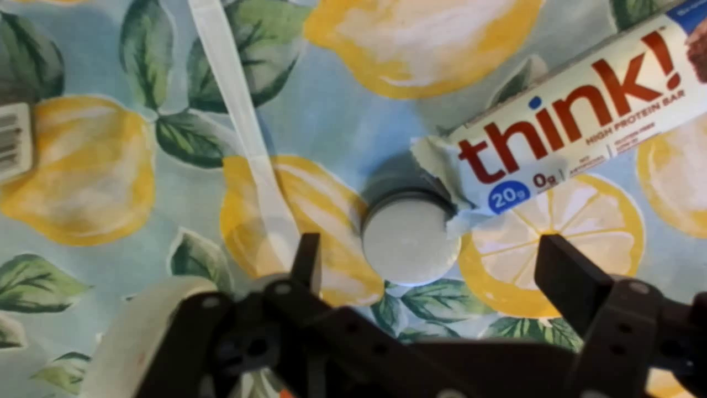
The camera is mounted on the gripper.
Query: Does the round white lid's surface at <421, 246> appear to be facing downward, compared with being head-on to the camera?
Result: Yep.
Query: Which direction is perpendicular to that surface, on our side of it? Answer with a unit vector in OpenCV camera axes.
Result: [-0.11, 0.32, -0.94]
